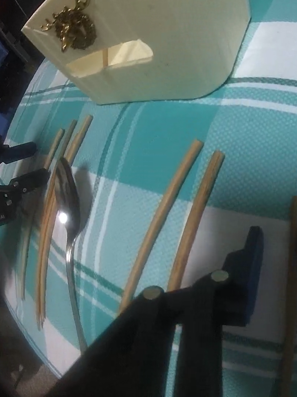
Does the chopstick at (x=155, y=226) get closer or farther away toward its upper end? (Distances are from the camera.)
closer
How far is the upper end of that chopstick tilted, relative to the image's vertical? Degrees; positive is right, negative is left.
24
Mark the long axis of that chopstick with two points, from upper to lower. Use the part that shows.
(x=200, y=140) and (x=122, y=314)
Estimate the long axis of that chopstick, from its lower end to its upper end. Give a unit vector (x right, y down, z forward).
x=0.46, y=-0.88, z=-0.13
